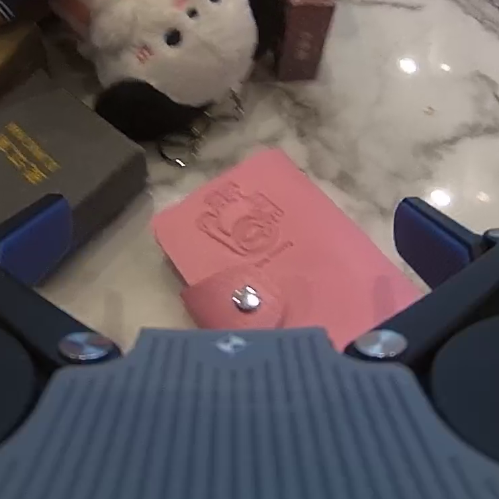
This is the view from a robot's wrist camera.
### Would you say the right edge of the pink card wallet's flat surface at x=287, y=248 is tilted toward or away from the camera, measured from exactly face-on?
Away from the camera

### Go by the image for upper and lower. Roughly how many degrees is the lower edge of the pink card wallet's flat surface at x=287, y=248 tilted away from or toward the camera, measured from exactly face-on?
22 deg toward the camera

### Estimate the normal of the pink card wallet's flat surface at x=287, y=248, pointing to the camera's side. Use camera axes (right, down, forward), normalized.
x=0.12, y=-0.36, z=-0.92

